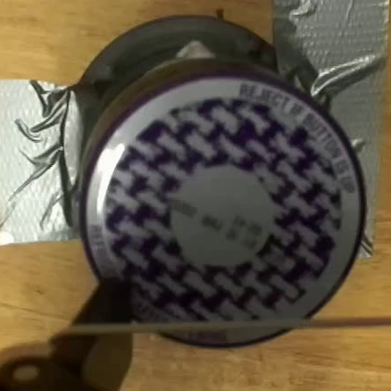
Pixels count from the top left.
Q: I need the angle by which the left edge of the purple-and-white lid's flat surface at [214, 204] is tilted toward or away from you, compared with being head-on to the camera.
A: 3 deg toward
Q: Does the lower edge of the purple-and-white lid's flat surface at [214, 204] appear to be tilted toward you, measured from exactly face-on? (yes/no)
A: no
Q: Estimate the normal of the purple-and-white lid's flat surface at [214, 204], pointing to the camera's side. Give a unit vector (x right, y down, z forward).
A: [0.03, 0.22, -0.98]
